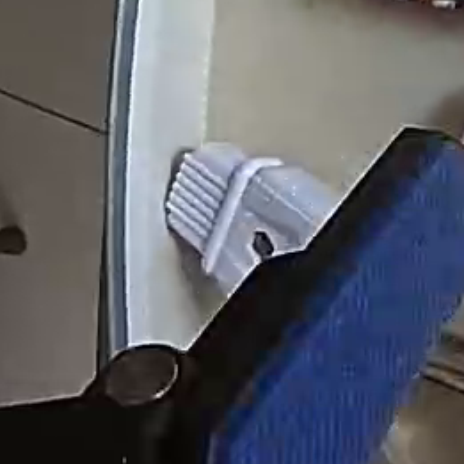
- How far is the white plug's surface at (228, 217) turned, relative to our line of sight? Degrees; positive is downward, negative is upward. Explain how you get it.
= Normal (right, down, forward): x=-0.56, y=0.07, z=-0.82
Result: 4
